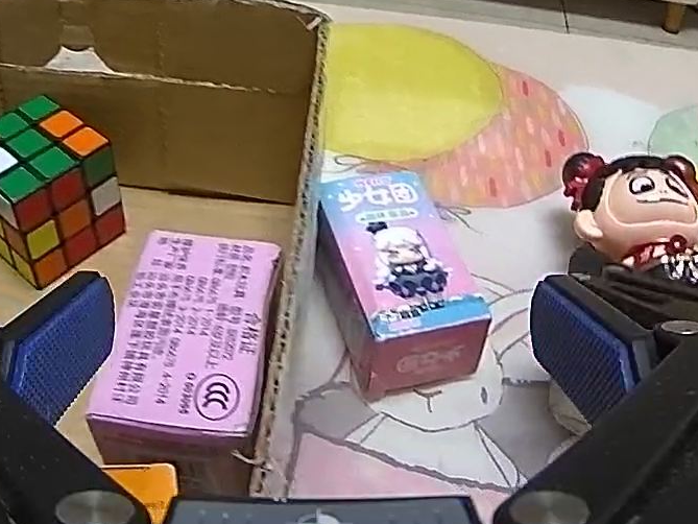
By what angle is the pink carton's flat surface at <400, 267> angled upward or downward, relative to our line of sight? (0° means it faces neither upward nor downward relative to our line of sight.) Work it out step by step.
Normal (right, down, forward): (0.01, -0.65, -0.76)
Result: Up by 40 deg.

